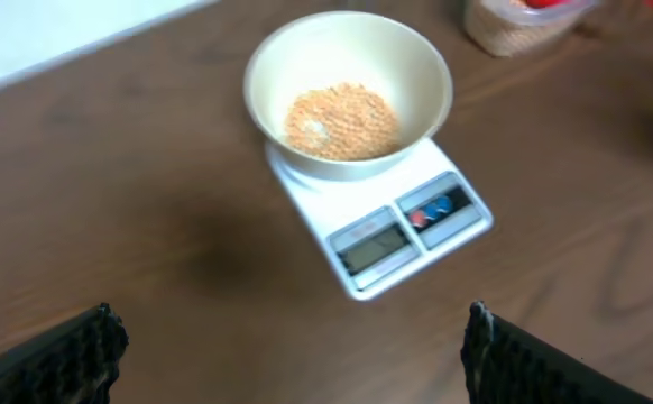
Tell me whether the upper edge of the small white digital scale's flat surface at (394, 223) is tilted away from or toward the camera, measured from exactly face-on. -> away from the camera
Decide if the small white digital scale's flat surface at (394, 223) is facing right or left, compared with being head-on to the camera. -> right
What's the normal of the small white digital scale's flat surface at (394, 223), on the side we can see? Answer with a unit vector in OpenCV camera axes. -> x=0.08, y=-0.36, z=-0.93
